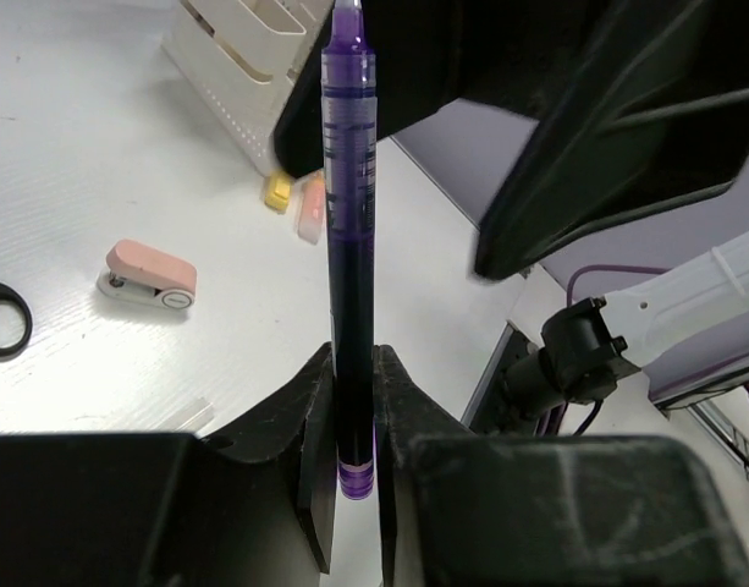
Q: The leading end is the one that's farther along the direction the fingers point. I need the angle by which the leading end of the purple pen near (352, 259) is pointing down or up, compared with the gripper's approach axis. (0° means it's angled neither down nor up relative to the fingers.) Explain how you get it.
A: Ends: upper (348, 0); lower (357, 498)
Axis, lower to upper (right, down, forward): x=0.01, y=-0.87, z=-0.49
Fingers: x=0.00, y=-0.77, z=0.64
Result: up by 69°
